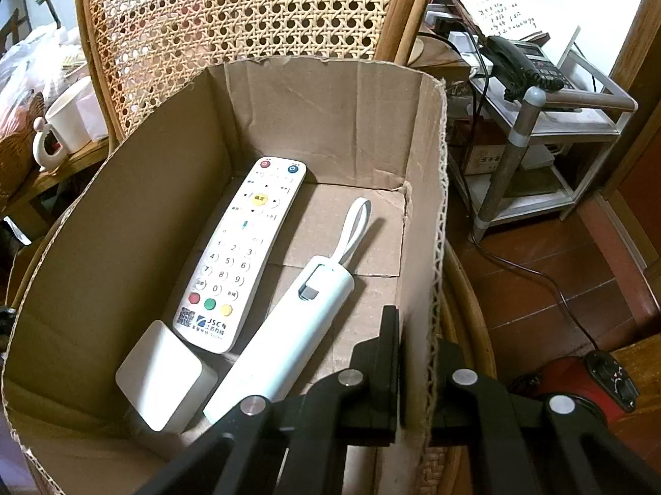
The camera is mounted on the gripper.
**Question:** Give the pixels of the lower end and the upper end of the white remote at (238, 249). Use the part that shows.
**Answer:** (198, 346) and (290, 155)

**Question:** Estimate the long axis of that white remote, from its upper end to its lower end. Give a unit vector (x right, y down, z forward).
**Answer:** [-0.29, 0.82, -0.50]

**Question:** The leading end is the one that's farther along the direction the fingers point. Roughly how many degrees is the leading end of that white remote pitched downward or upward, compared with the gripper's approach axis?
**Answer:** Upward by 39°.

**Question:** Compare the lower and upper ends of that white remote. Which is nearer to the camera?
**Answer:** The lower end.

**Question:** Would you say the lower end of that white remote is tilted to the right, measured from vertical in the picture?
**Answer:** No.

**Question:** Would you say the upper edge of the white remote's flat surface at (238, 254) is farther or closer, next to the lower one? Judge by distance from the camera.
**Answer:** Farther.

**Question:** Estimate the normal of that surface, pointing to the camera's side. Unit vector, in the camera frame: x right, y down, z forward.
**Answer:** [-0.04, -0.53, -0.85]

